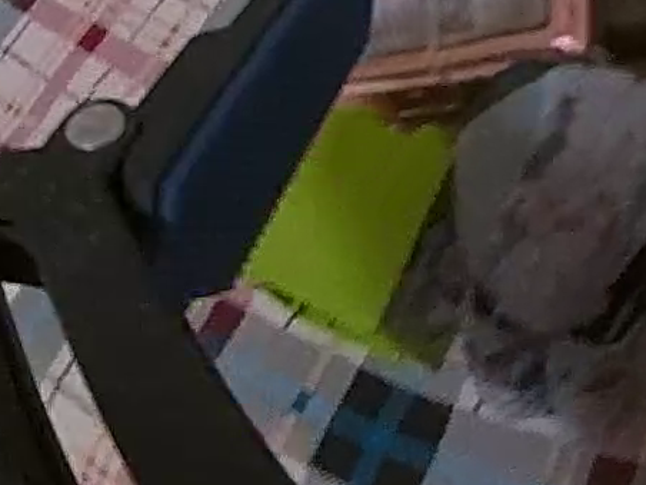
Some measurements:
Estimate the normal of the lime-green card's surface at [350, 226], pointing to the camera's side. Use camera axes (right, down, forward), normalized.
x=-0.35, y=-0.38, z=-0.86
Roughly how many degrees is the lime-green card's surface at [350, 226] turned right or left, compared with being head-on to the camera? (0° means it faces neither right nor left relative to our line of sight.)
Left by 21 degrees.
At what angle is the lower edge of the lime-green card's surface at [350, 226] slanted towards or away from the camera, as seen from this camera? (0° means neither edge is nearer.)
Towards by 24 degrees.
